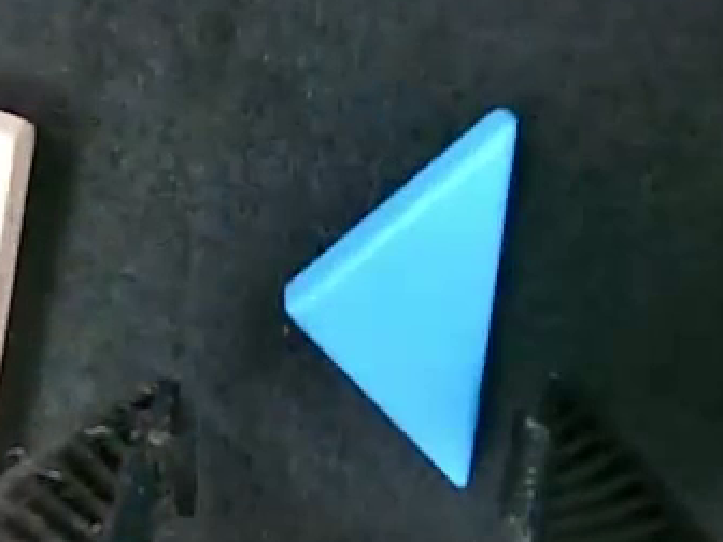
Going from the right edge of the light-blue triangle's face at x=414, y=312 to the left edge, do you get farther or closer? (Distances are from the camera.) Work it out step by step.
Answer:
Normal (right, down, forward): [0.09, 0.39, -0.92]
Result: closer
